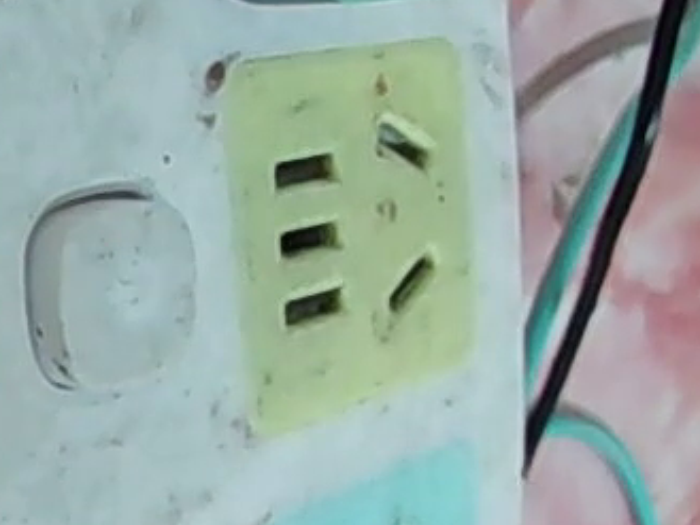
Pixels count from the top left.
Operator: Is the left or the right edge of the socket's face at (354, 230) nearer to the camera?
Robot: left
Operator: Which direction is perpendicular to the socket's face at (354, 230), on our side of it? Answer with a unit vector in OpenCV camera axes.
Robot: [0.75, 0.09, -0.66]
